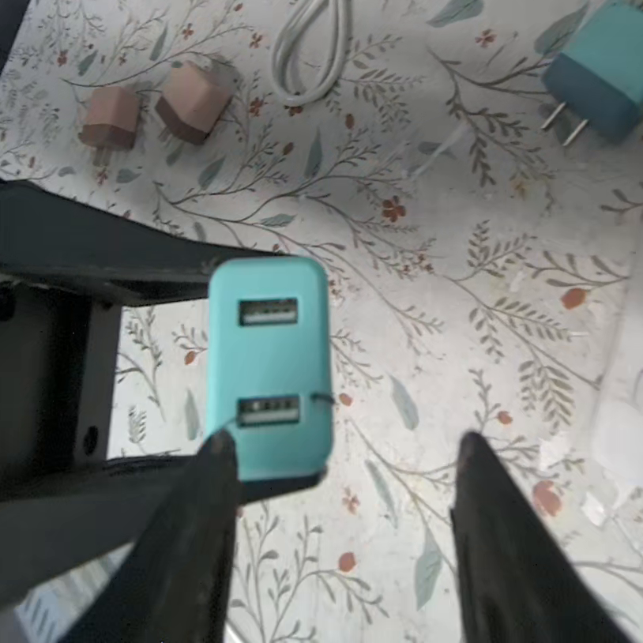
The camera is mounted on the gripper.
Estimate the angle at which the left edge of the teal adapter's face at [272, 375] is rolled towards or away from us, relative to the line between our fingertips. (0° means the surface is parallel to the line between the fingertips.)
5° towards
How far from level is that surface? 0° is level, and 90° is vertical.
38°
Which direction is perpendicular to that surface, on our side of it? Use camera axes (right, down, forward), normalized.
(0.05, -0.08, -1.00)
